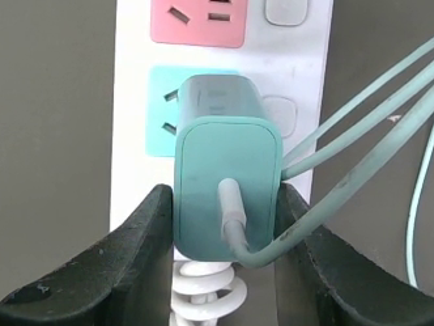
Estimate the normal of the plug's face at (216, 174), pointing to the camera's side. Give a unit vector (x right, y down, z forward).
[0.01, 0.35, -0.94]
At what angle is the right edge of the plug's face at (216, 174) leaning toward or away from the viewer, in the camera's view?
0 degrees
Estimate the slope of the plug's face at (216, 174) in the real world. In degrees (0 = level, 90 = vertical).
6 degrees
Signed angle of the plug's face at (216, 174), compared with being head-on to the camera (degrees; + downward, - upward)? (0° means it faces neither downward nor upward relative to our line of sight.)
22
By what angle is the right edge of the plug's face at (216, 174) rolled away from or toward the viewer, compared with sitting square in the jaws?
2 degrees away
